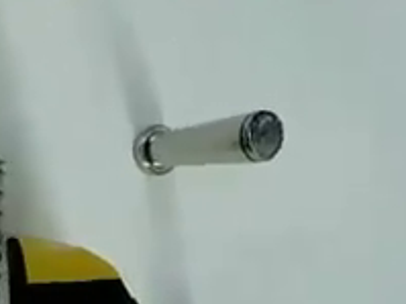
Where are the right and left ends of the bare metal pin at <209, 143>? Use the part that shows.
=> <283, 132> and <133, 152>
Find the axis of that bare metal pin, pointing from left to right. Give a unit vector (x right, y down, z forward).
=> [0.54, -0.04, -0.84]
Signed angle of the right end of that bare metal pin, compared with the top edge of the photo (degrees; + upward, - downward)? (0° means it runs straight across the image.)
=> 8
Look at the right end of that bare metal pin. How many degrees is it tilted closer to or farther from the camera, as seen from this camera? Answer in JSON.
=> {"direction": "closer", "degrees": 59}
